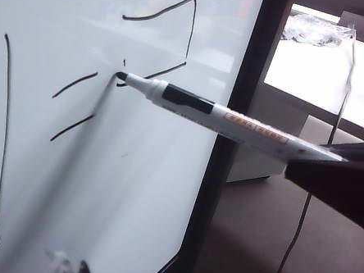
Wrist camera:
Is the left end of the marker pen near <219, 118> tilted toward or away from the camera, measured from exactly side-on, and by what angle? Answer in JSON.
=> {"direction": "none", "degrees": 0}
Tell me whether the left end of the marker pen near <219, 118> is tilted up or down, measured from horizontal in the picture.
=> up
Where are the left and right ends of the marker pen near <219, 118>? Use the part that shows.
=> <116, 74> and <340, 170>
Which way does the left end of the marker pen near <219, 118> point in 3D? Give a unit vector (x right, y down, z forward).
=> x=-0.91, y=-0.42, z=0.06
